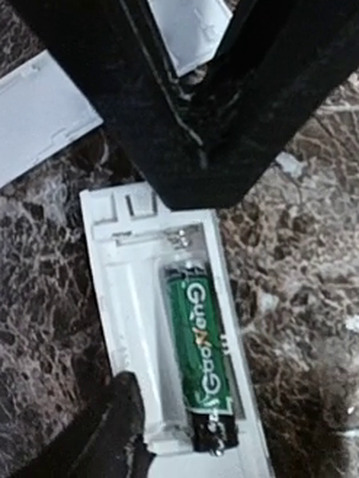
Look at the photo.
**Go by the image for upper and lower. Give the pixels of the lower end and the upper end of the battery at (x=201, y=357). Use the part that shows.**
(x=218, y=454) and (x=187, y=260)

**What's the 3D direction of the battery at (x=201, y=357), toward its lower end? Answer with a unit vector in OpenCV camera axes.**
(0.11, 0.97, -0.23)

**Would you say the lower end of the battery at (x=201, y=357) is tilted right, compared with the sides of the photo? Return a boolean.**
True

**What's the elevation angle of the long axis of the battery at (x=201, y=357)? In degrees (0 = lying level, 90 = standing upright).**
10°.

